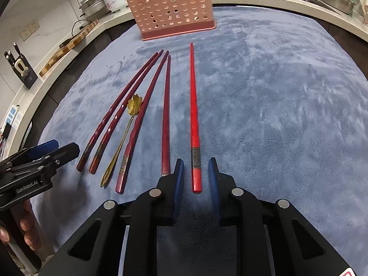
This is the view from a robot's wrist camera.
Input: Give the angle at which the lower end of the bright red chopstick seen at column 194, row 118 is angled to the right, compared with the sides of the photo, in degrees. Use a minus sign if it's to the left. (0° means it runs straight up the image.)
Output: 2
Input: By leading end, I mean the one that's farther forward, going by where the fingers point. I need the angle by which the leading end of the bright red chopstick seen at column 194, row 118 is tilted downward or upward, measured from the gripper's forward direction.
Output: 42 degrees up
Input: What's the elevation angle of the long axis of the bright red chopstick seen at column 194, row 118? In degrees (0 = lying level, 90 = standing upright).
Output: 1 degree
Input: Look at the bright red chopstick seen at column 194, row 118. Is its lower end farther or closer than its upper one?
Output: closer
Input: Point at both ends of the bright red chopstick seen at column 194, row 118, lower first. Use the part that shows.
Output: column 197, row 193 and column 191, row 42
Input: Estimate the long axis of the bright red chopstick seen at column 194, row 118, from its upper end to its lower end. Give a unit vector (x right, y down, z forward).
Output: (0.00, 0.87, -0.49)
